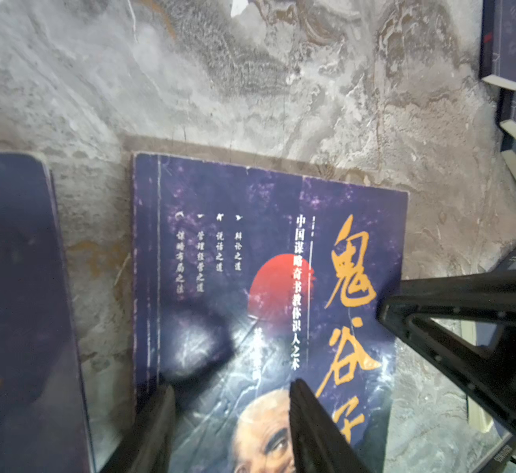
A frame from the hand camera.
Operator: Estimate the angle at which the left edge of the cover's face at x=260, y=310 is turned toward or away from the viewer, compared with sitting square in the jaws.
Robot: toward the viewer by 28°
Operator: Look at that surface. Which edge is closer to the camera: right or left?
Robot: the left edge
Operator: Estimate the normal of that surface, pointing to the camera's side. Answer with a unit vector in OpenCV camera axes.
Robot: [0.55, 0.07, -0.83]
